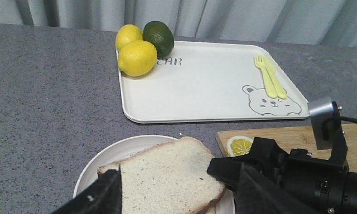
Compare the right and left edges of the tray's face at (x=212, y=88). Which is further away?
Right

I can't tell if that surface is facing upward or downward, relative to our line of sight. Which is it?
Up

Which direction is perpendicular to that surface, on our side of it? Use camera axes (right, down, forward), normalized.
(0.17, -0.74, -0.65)

